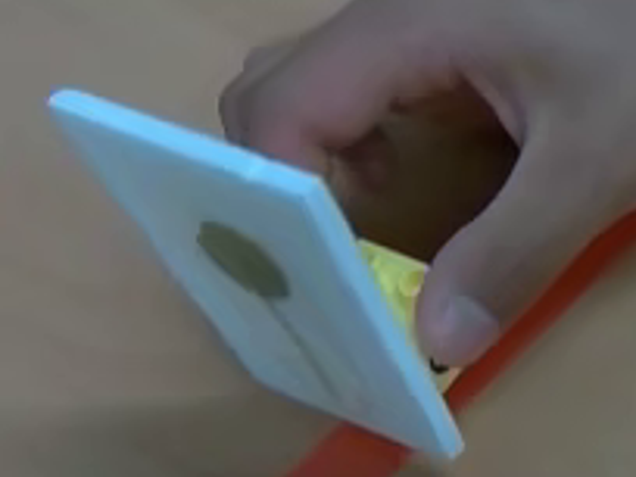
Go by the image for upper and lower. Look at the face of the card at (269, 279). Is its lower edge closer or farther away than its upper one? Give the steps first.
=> Normal (right, down, forward): x=-0.63, y=0.67, z=-0.39
Result: farther away
